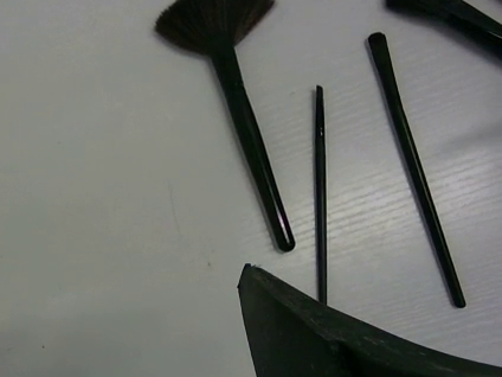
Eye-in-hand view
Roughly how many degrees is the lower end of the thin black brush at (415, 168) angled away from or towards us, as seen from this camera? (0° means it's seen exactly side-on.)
Towards us by 7 degrees
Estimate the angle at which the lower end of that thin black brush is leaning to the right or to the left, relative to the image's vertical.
To the right by 18 degrees
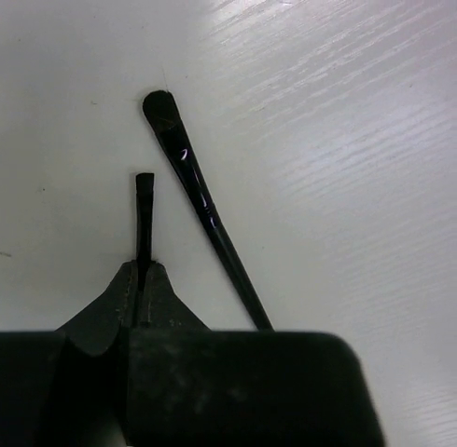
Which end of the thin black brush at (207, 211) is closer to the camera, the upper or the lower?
The upper end
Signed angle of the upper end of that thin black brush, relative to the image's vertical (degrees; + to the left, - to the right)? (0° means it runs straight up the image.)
25
